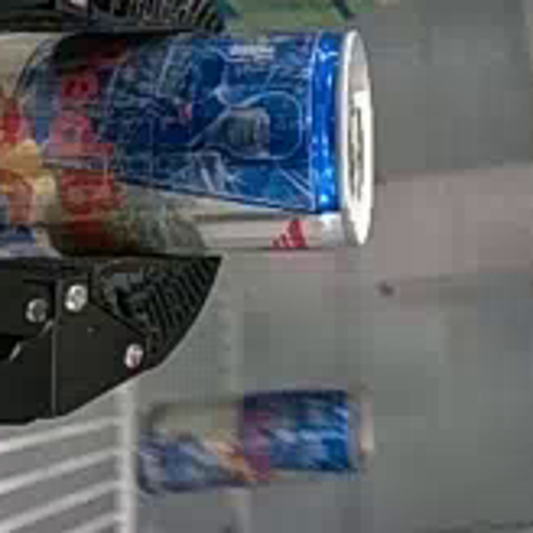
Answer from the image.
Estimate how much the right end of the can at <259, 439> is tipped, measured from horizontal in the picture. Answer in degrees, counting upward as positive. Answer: 8
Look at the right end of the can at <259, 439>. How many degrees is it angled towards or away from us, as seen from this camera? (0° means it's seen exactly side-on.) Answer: 23 deg towards
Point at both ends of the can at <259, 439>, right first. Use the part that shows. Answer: <371, 424> and <138, 456>
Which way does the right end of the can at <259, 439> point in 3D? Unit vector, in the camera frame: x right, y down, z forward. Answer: (0.92, -0.14, -0.36)
